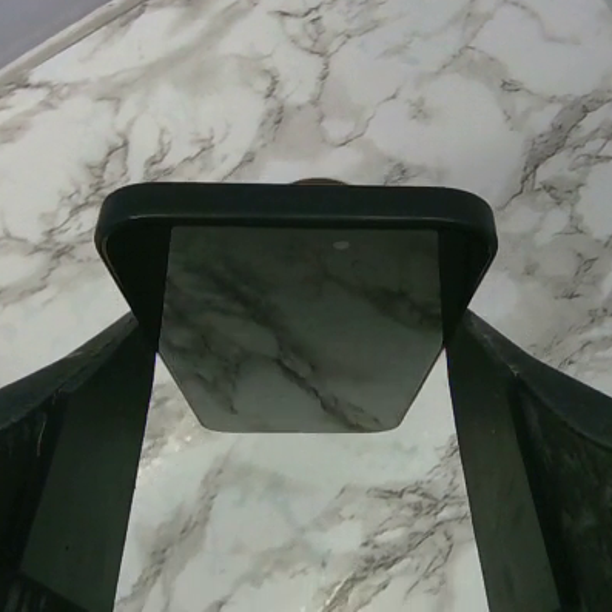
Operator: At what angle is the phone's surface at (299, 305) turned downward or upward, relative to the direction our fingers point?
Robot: downward by 8 degrees
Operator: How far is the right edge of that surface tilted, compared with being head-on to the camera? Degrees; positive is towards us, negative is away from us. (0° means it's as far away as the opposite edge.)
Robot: 4
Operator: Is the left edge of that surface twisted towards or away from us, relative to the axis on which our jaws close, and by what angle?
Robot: away from us by 1 degree
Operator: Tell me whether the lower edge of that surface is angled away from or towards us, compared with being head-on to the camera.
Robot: away from us
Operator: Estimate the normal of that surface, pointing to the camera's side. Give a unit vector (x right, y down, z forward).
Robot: [-0.03, 0.90, -0.45]
